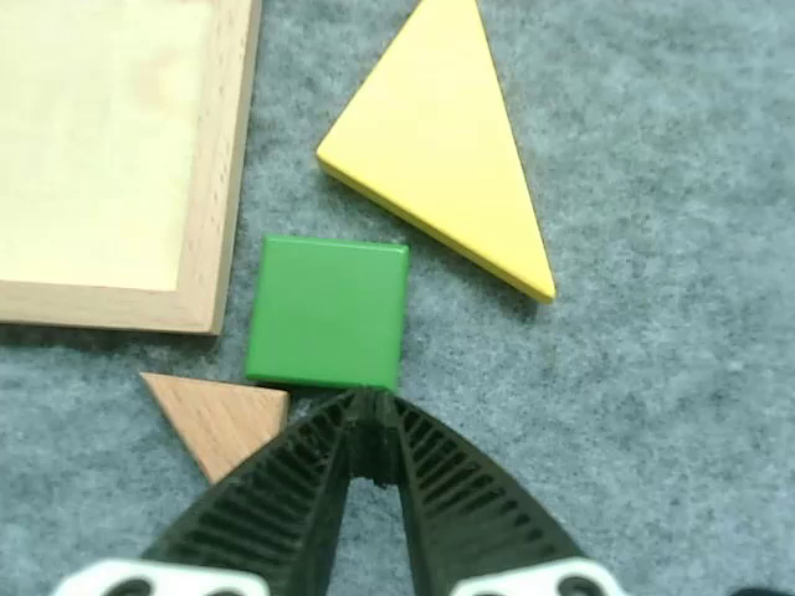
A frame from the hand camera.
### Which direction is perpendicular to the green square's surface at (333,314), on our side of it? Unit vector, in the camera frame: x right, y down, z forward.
x=-0.04, y=-0.20, z=-0.98

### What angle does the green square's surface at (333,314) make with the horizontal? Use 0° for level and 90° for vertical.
3°

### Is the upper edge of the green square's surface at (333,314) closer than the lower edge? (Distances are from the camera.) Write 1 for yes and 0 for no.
0

